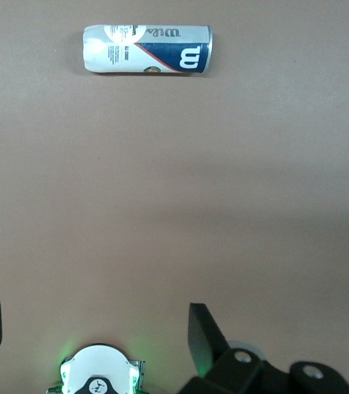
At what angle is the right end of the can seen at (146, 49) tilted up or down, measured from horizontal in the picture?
1 degree down
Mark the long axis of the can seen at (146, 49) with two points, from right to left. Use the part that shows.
(211, 50) and (83, 49)
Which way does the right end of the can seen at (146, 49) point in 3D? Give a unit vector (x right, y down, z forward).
[0.99, 0.02, 0.15]
